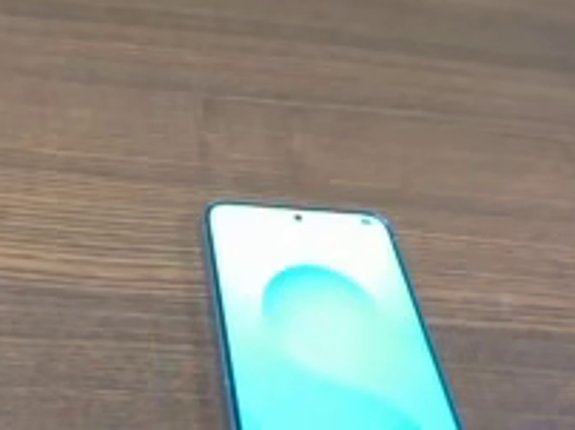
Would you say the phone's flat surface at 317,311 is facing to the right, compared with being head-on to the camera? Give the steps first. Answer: Normal (right, down, forward): [0.25, -0.65, -0.72]
Result: Yep
